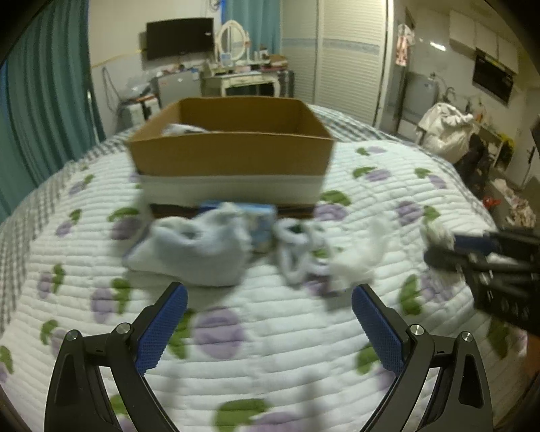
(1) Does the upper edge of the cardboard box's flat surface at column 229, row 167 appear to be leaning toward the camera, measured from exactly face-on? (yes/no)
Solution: Yes
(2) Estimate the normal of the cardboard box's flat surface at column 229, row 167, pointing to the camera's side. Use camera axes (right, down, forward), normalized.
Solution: x=0.10, y=0.67, z=-0.74
